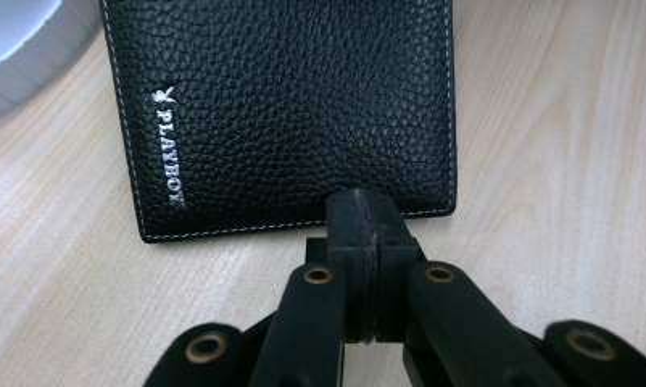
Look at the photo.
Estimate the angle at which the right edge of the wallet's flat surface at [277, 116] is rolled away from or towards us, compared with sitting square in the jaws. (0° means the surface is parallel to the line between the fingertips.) 5° away
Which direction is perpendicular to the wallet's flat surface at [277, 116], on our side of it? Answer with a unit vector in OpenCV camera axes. [0.06, 0.09, -0.99]
